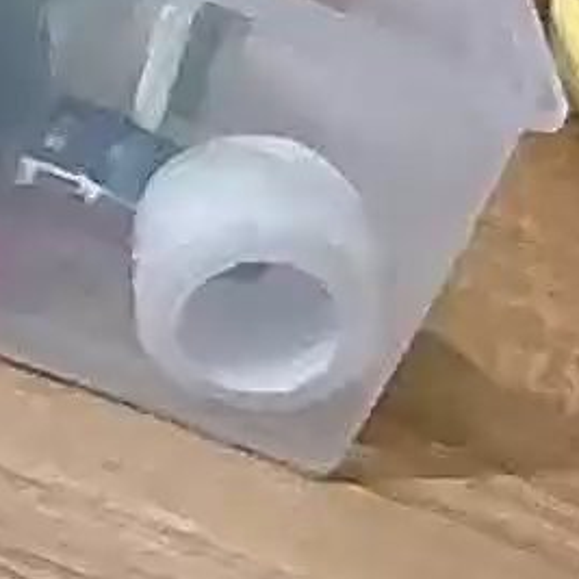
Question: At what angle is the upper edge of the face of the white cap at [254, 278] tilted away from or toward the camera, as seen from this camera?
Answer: toward by 38°

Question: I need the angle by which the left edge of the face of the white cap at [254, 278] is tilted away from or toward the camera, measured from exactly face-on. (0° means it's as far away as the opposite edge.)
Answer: away by 5°

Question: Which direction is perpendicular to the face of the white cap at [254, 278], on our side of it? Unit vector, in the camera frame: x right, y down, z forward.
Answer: [-0.06, 0.62, -0.79]

